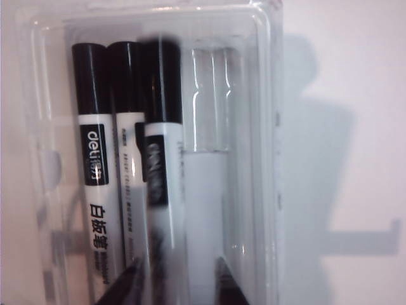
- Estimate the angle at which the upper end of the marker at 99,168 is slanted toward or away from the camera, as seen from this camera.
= 8° toward
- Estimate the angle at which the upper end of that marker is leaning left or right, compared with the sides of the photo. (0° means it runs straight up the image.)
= 5° left
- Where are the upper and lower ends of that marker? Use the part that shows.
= 87,43 and 111,296
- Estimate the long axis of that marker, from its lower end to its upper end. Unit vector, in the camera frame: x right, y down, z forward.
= [-0.06, -0.99, -0.10]
